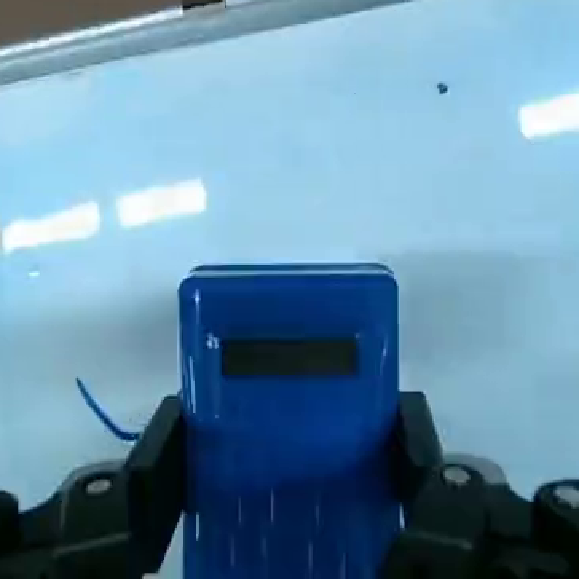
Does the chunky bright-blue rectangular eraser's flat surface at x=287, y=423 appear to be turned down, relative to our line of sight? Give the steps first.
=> Normal (right, down, forward): [-0.05, 0.14, -0.99]
Result: yes
